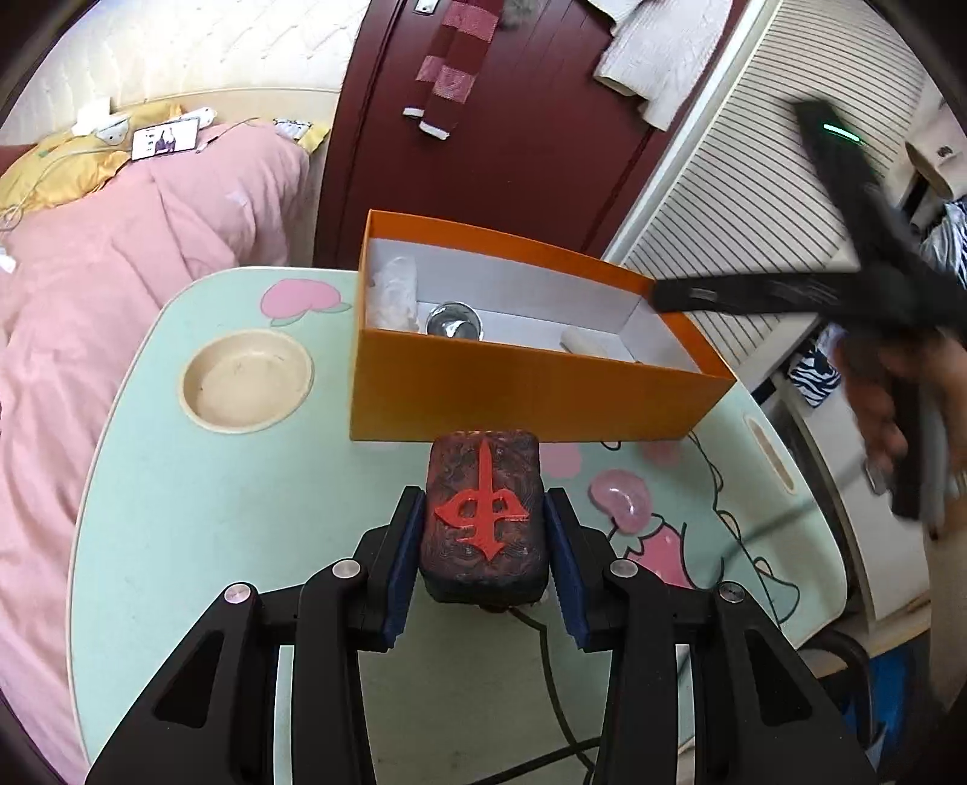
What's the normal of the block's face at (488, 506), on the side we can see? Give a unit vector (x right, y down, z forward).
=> (-0.02, -0.75, -0.67)
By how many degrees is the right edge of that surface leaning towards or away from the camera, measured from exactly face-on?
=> 0 degrees.
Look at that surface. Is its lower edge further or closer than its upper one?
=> Closer.
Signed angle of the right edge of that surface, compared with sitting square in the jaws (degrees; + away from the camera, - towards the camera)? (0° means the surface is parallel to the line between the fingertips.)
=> -2
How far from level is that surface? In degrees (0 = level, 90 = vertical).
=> 20 degrees.
